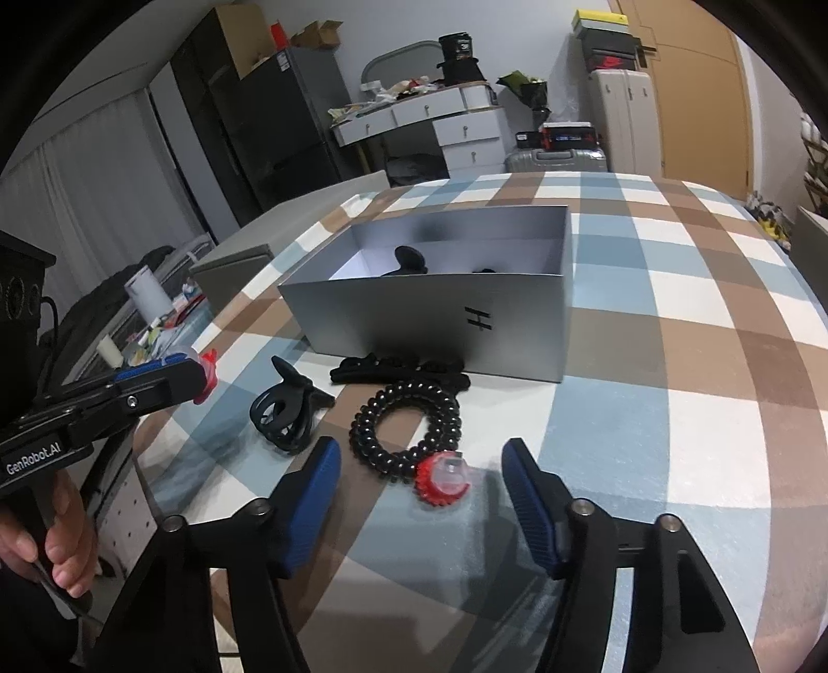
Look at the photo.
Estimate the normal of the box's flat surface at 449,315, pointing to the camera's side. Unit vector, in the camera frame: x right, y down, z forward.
[-0.42, 0.65, -0.64]

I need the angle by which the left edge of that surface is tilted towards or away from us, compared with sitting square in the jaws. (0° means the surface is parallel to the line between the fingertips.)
Away from us by 23 degrees.

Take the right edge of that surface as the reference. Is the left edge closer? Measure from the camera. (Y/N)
N

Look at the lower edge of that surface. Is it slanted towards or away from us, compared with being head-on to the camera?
Away from us.

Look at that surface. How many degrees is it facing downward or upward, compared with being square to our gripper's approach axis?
Downward by 34 degrees.

